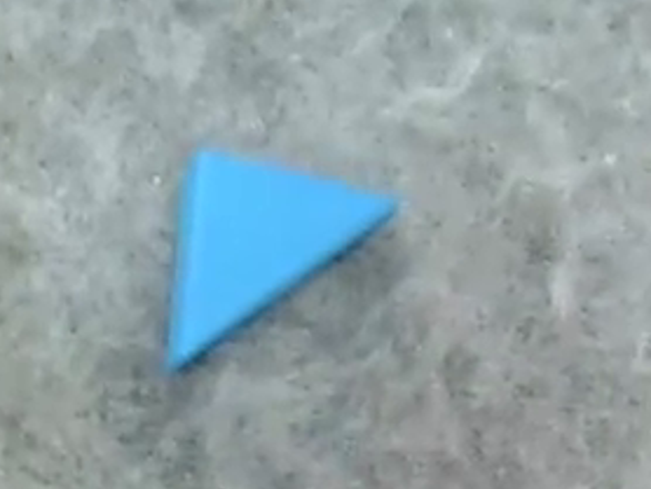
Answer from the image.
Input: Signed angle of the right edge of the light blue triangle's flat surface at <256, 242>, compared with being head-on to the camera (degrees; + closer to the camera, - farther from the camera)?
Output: -21
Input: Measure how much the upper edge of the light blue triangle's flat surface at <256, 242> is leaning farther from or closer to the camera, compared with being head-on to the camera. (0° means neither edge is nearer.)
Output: Farther by 22 degrees
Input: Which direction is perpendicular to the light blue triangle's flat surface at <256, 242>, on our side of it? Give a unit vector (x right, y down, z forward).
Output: [0.39, -0.35, -0.85]
